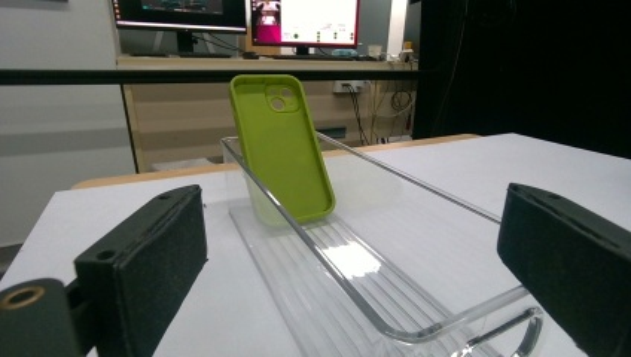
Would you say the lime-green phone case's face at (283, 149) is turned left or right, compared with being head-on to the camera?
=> right
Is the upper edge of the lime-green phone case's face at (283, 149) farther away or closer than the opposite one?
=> farther away
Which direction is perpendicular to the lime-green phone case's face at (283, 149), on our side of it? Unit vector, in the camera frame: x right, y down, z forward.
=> (0.33, -0.32, -0.89)
